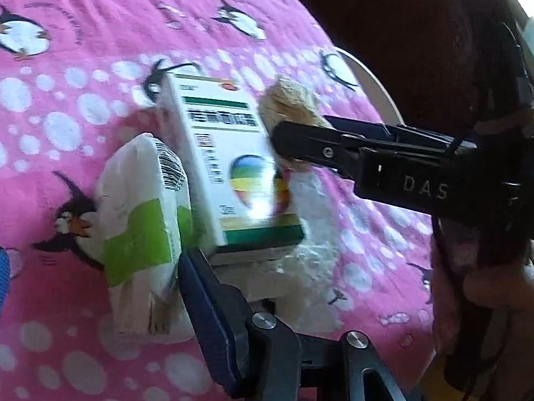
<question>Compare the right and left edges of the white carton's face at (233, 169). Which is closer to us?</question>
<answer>Left.</answer>
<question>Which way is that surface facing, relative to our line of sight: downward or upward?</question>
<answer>Up.</answer>
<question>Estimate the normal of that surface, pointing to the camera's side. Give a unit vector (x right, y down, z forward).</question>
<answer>(0.51, -0.50, -0.70)</answer>
